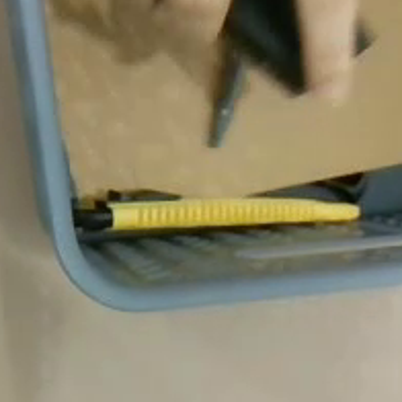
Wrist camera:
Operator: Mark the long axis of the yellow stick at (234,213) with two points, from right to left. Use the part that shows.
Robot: (358,211) and (110,217)
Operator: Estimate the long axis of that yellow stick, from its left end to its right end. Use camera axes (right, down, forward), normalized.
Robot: [0.91, -0.03, 0.42]
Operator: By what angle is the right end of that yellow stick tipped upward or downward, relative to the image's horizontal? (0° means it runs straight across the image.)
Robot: 1° upward.
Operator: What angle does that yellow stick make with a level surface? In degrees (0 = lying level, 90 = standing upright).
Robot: 6°.
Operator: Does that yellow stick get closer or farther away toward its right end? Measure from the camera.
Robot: Farther away.
